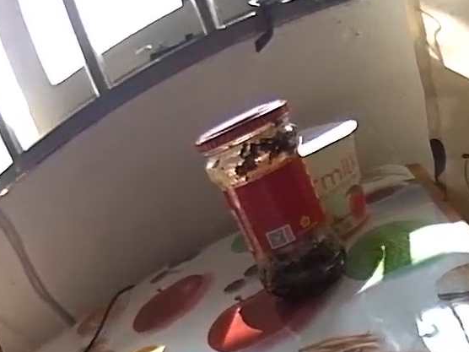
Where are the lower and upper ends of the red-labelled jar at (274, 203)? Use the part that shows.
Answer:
(309, 294) and (242, 112)
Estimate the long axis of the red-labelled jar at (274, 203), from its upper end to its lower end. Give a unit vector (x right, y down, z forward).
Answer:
x=0.38, y=0.91, z=0.17
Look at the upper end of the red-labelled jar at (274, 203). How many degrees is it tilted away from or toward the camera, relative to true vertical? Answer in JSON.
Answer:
{"direction": "away", "degrees": 1}
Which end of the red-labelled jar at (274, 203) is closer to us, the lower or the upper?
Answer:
the upper end
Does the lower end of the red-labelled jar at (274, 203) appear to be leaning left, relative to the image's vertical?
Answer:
no
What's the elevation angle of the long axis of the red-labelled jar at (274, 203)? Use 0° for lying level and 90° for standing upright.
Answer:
86°
